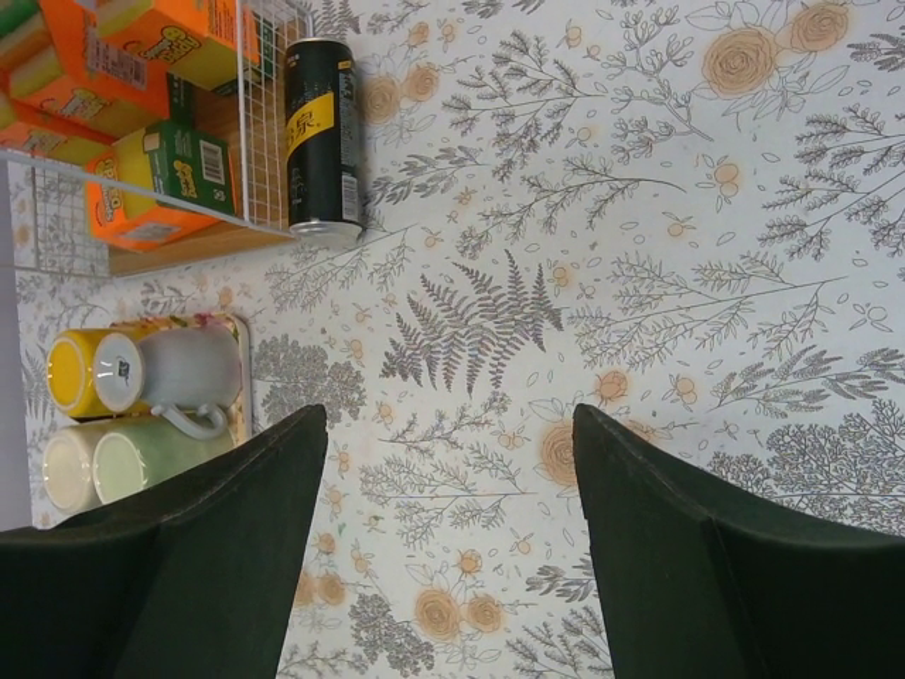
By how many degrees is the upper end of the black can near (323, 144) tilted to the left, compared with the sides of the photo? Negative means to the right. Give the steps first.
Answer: Ends: upper (322, 38); lower (324, 239)
Result: 1
